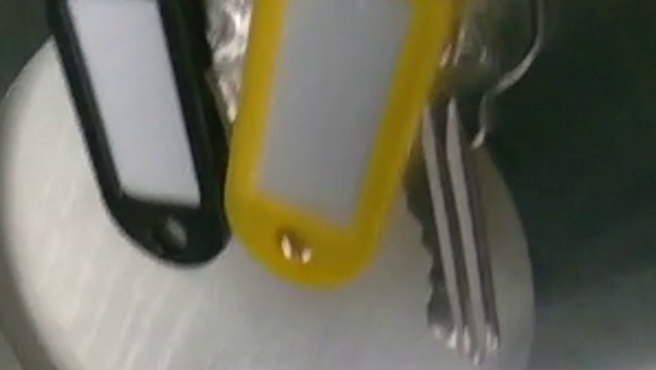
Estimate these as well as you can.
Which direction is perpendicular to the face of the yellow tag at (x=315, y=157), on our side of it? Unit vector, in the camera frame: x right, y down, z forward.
(-0.31, 0.32, -0.90)

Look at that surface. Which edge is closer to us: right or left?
the right edge

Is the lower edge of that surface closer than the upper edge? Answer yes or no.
no

